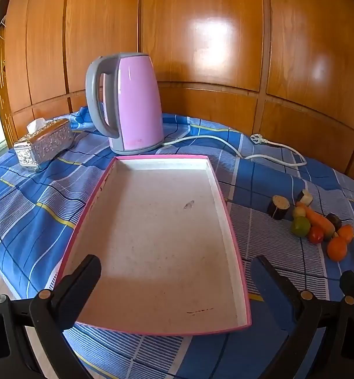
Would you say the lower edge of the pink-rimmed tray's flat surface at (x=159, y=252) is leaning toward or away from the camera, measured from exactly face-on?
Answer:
Toward.
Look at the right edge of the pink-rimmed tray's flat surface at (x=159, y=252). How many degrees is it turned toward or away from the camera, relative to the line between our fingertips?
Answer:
0 degrees.
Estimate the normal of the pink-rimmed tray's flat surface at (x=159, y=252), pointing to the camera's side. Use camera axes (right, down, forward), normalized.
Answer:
[0.02, -0.79, -0.61]
